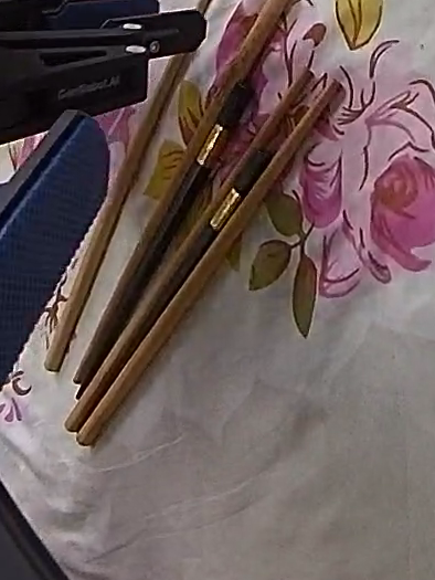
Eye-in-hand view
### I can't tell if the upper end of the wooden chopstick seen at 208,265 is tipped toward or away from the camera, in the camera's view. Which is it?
Toward

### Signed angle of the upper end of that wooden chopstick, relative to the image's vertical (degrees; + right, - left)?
35

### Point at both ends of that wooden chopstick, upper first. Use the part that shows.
335,80 and 80,443

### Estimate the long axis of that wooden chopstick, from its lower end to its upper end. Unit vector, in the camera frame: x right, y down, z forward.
x=0.50, y=-0.72, z=-0.48

